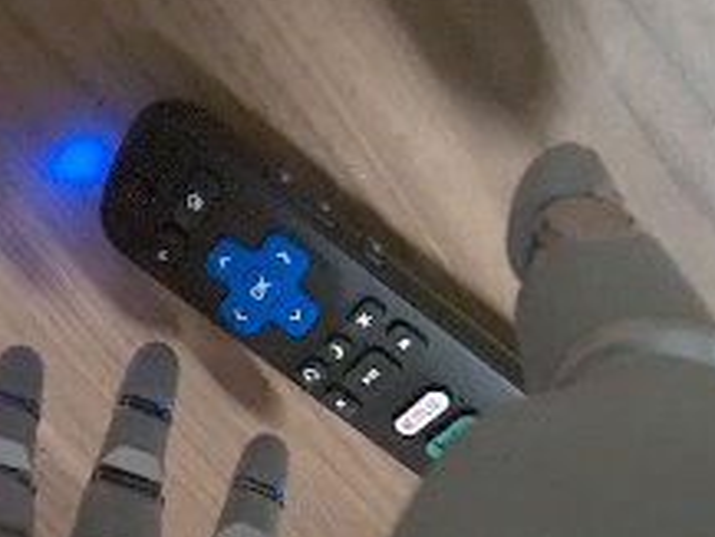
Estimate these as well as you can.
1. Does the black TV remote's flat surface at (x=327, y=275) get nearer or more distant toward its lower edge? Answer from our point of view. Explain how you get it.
Normal (right, down, forward): x=-0.19, y=0.50, z=-0.84
Result: more distant
